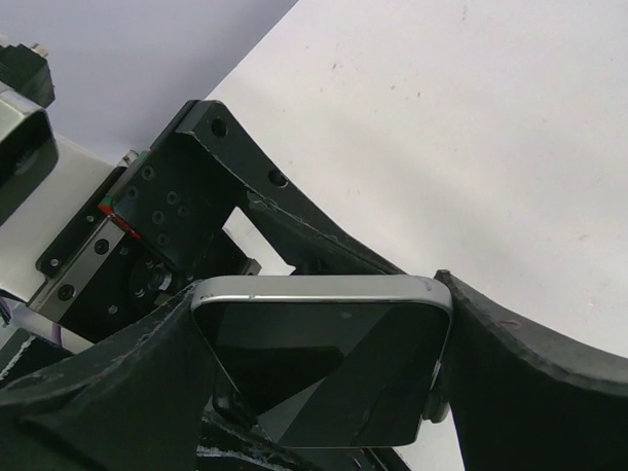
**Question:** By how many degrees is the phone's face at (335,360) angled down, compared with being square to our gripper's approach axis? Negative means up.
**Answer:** -15

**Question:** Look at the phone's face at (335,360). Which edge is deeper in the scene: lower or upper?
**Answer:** The lower edge.

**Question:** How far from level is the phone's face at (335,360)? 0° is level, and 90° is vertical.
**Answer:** 65°.

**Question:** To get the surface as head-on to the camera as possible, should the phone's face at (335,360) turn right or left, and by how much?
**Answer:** Turn it right by 1°.

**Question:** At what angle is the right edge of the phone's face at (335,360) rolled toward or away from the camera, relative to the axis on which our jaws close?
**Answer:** Toward the camera by 2°.

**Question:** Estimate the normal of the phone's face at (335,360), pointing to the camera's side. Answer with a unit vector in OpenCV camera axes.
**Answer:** x=-0.04, y=0.60, z=-0.80

